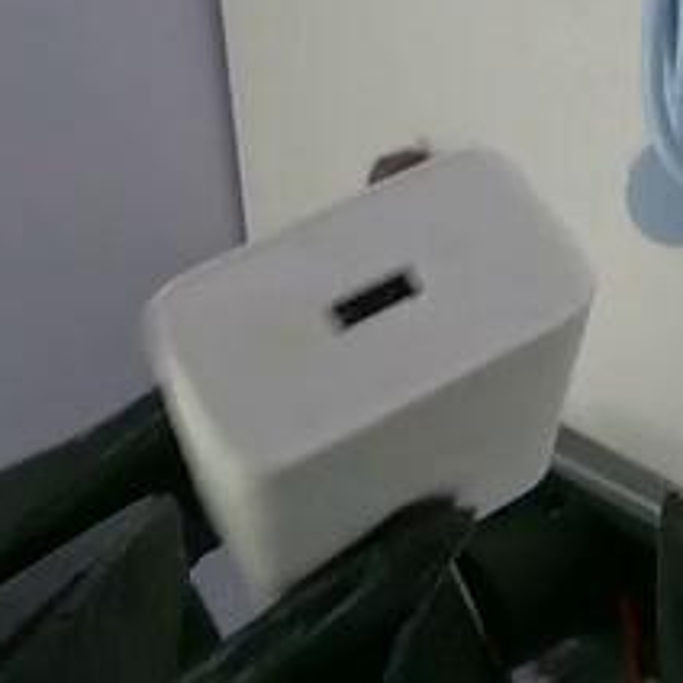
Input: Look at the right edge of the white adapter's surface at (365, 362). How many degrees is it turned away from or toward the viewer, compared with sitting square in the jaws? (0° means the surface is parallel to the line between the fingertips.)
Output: 3 deg away
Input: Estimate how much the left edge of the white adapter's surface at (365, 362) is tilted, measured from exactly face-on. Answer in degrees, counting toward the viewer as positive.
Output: -2
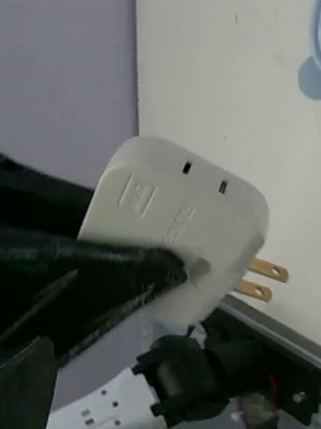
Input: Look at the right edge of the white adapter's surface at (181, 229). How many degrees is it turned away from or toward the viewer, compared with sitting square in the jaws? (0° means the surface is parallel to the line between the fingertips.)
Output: 9 deg toward
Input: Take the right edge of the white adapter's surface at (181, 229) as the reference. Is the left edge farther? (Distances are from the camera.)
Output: Yes
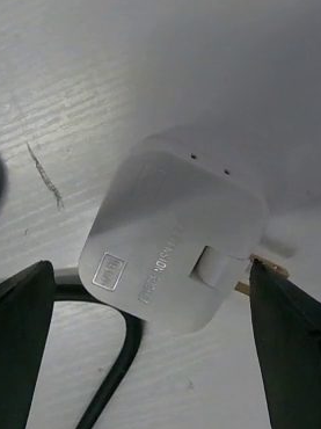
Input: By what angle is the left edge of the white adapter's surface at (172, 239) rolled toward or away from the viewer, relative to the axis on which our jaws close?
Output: 3 deg away
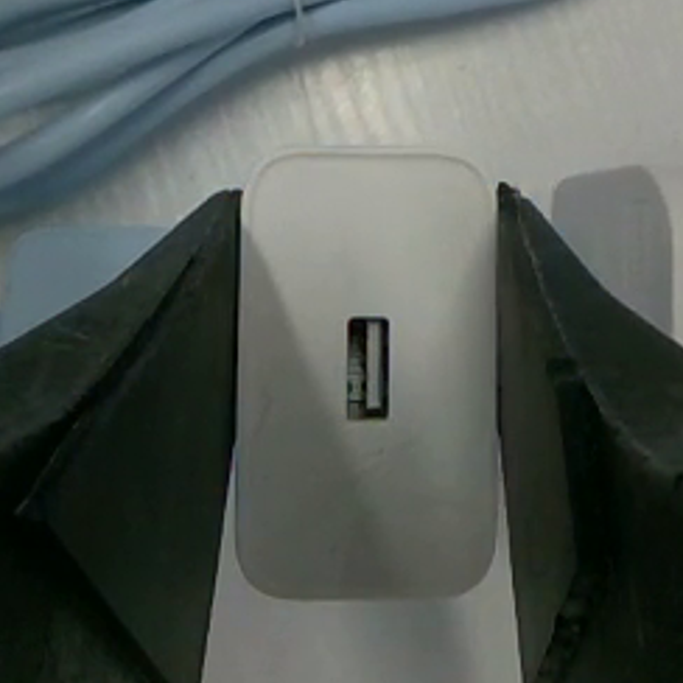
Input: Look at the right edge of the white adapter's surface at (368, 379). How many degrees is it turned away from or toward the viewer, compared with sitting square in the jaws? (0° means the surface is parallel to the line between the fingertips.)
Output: 5 deg away
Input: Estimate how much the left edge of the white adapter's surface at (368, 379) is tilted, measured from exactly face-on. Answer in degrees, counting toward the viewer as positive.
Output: 2
